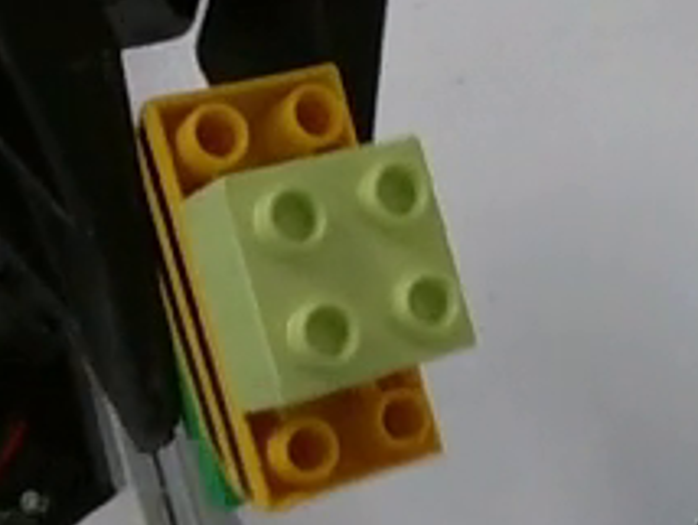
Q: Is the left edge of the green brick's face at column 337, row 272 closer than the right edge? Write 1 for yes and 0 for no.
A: 1
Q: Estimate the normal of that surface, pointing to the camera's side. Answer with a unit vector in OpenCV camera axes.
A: (0.30, -0.15, -0.94)
